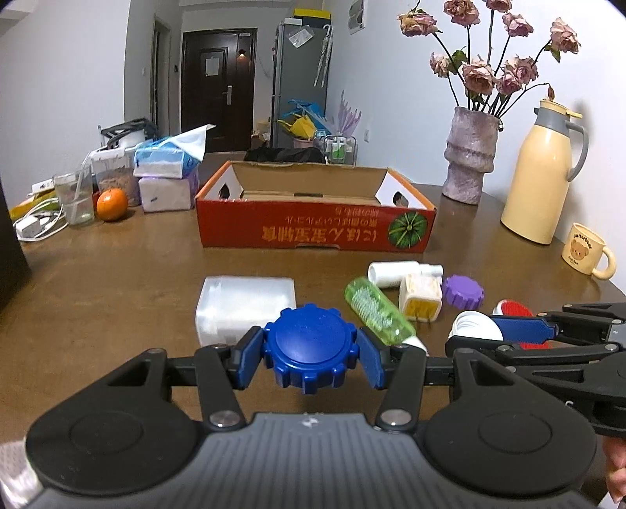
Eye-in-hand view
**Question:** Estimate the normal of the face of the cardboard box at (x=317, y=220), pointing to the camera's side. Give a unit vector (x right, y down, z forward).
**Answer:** [0.07, 0.55, -0.83]

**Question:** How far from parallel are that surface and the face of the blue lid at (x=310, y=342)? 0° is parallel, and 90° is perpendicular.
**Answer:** 86°

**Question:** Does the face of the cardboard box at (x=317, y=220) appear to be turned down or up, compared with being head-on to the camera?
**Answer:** down

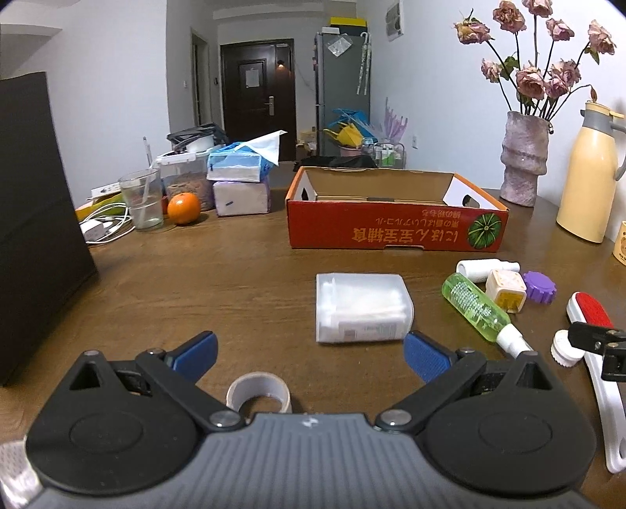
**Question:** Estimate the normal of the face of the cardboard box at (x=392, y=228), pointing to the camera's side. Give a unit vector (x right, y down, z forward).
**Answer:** [-0.05, 0.53, -0.85]

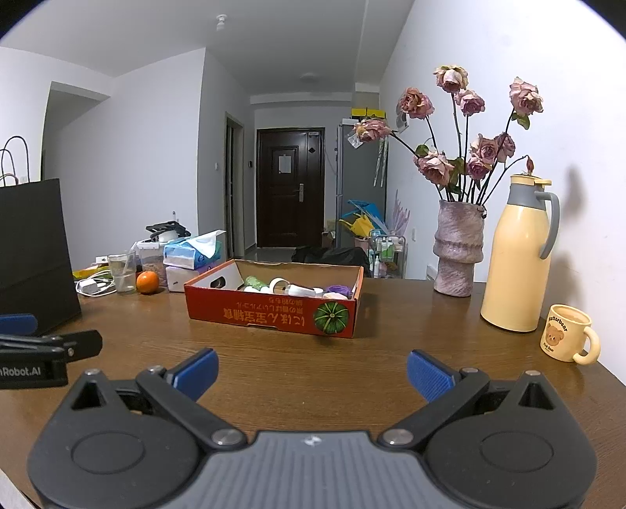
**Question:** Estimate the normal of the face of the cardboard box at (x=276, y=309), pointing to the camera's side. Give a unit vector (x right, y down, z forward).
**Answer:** [-0.20, 0.25, -0.95]

